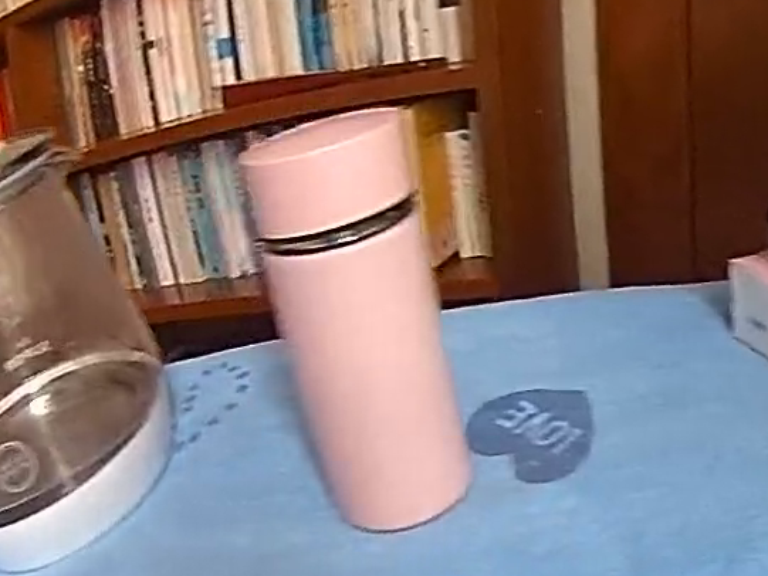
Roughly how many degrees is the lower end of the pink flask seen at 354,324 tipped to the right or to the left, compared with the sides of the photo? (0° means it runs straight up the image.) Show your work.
Ends: lower 400,529; upper 324,118
Result: To the right by 10 degrees.
